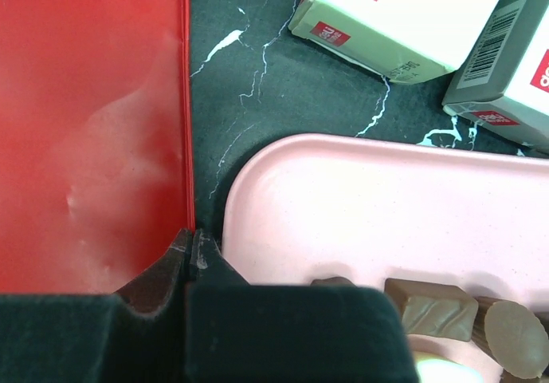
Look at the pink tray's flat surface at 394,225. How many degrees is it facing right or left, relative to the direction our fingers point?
2° right
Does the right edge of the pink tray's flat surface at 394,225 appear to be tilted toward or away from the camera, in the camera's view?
away from the camera
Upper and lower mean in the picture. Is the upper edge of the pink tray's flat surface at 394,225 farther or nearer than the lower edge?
nearer
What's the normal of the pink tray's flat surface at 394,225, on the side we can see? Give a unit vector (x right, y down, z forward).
x=0.22, y=0.14, z=-0.97
